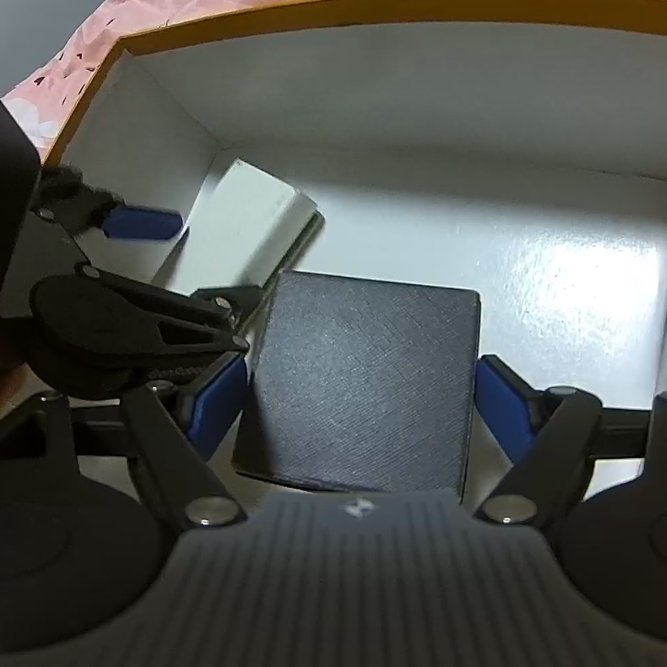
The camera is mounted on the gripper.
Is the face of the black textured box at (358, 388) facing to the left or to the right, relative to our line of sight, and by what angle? to the left by 6 degrees
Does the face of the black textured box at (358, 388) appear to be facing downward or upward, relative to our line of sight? upward
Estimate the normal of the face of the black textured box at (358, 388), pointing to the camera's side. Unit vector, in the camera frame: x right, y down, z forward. [-0.15, -0.34, -0.93]
